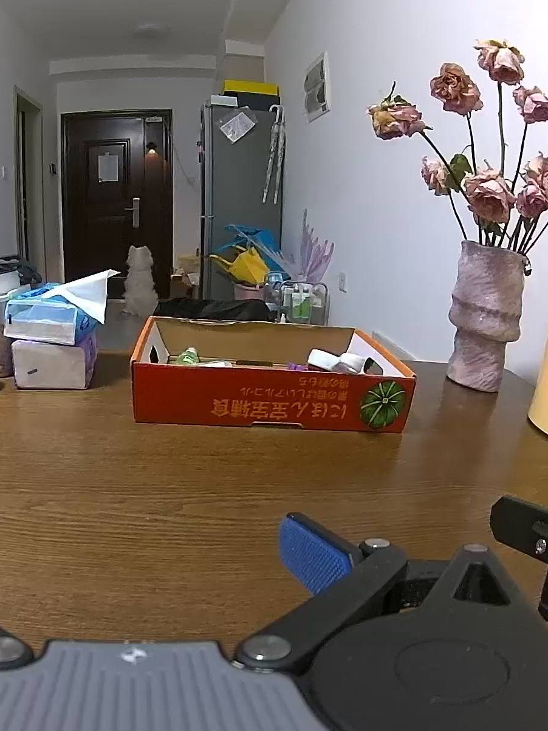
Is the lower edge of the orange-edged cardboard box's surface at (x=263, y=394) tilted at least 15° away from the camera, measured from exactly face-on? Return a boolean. True
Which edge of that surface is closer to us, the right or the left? Left
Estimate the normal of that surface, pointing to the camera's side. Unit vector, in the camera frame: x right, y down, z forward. [0.16, 0.37, -0.92]
